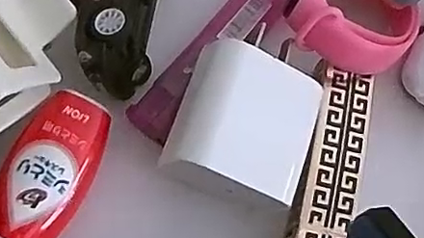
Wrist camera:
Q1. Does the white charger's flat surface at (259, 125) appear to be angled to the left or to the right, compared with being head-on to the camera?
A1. Right

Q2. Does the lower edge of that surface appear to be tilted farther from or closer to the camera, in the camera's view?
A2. Closer

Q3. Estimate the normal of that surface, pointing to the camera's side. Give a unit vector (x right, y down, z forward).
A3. [0.41, -0.16, -0.90]

